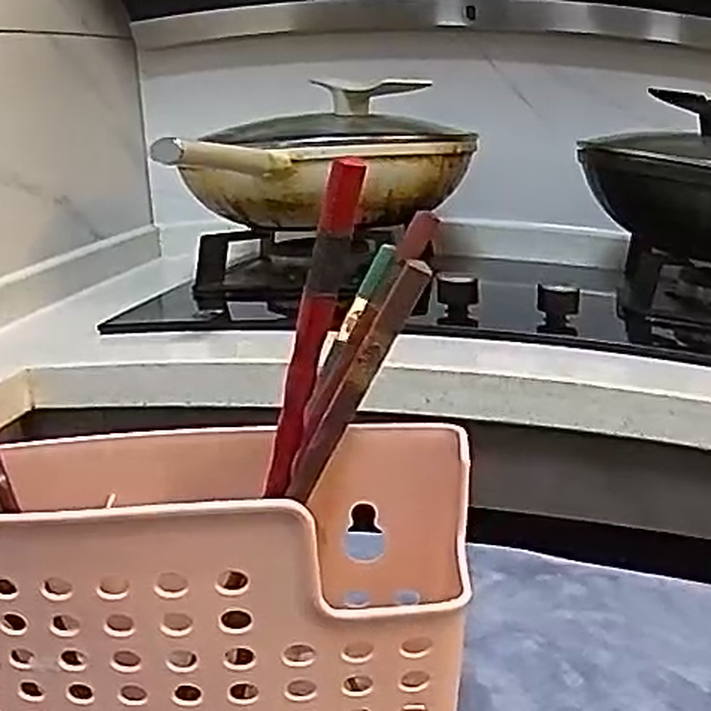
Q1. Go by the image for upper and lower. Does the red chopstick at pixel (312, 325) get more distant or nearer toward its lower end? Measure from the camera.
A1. more distant

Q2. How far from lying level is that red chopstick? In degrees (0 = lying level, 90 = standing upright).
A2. 74 degrees

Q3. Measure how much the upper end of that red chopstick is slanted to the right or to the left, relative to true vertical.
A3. 13 degrees right

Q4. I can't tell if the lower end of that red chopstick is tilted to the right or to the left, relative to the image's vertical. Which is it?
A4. left

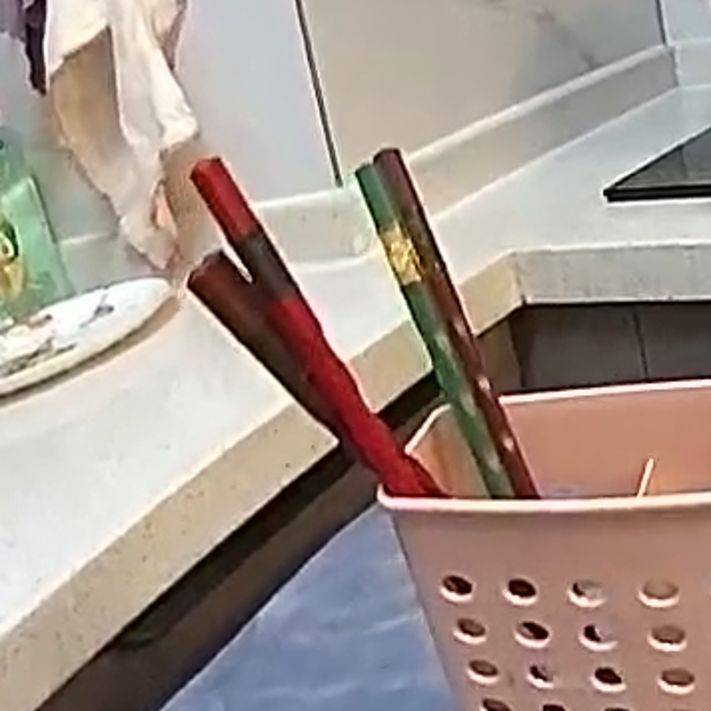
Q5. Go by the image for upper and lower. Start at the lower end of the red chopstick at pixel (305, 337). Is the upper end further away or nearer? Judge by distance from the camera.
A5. nearer

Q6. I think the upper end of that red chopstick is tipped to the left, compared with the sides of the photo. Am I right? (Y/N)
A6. Y

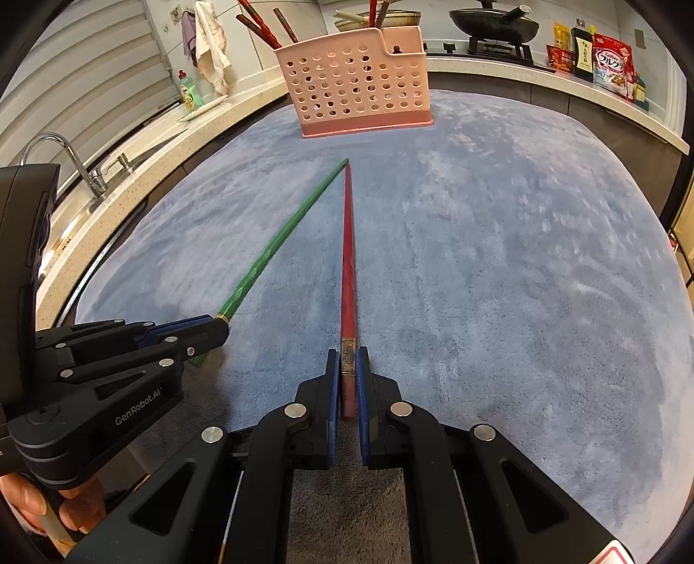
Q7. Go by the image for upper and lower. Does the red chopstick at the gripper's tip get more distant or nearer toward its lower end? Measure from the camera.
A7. nearer

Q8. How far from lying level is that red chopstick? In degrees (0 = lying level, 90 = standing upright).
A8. 5 degrees

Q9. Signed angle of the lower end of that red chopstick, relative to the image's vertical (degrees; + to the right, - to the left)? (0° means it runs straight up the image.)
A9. 0

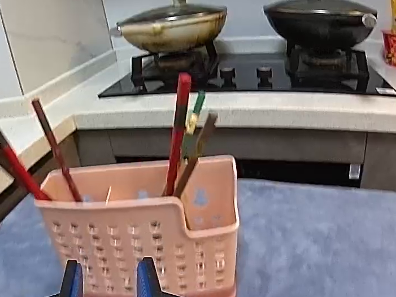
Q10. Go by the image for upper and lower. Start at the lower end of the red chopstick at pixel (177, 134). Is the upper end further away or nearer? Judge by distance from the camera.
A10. nearer

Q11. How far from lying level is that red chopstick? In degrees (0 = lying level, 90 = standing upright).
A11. 74 degrees

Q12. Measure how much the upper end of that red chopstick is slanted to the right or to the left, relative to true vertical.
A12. 13 degrees right

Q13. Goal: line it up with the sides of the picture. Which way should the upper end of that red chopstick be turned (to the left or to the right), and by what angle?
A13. turn it 8 degrees left

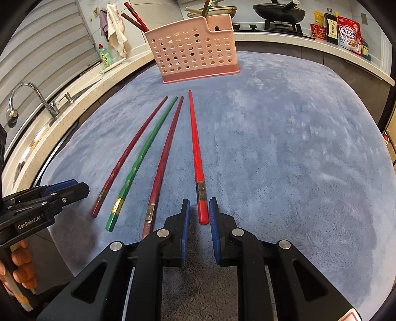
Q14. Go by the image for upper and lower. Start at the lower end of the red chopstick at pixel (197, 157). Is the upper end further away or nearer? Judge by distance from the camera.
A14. further away

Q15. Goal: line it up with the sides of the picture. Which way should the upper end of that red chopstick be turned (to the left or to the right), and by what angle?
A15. turn it 6 degrees right

